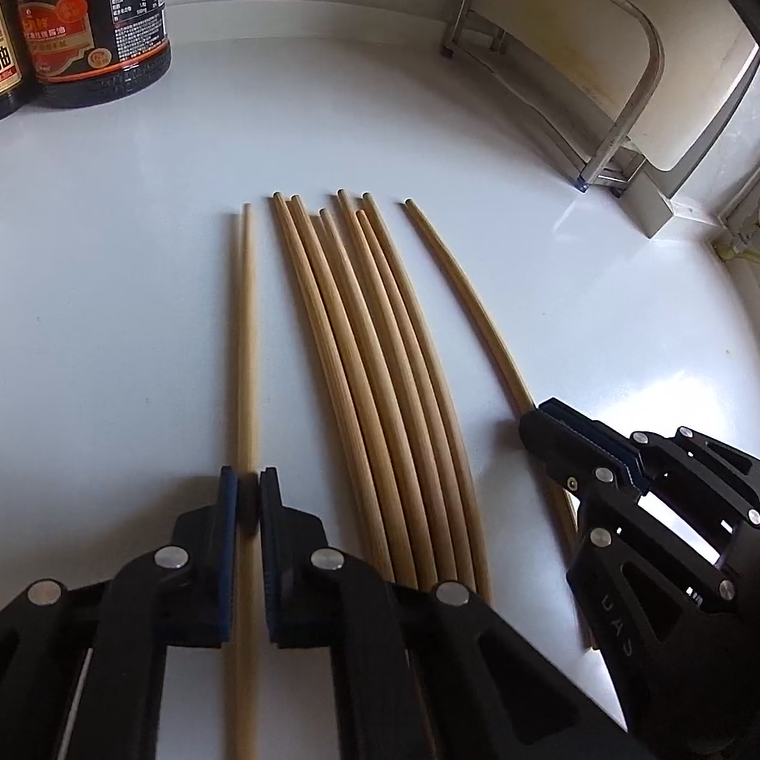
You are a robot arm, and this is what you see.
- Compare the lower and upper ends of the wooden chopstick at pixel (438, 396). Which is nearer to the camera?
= The lower end.
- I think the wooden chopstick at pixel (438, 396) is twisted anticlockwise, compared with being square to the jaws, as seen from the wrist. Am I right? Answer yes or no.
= Yes.
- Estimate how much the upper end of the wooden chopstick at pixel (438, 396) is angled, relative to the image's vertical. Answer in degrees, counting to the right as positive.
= -17
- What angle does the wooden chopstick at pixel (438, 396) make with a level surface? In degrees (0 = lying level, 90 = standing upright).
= 1 degree.
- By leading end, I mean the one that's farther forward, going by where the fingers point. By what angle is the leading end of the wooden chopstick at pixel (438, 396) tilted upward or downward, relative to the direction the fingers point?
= Upward by 52 degrees.
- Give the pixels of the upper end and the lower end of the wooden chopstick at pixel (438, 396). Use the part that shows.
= (358, 197) and (485, 603)
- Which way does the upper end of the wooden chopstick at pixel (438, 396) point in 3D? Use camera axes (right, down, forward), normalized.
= [-0.28, -0.91, 0.30]
